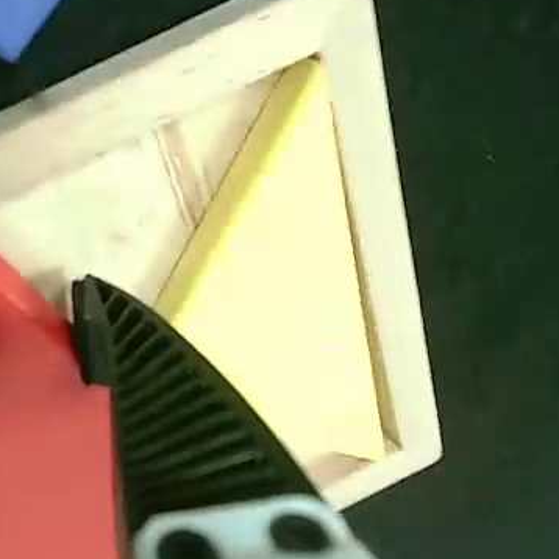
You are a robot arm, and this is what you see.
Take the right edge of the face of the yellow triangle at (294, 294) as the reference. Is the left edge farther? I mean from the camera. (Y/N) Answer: N
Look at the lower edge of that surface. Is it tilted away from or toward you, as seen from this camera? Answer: away from me
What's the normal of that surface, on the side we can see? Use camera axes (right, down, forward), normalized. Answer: [0.52, 0.52, -0.67]
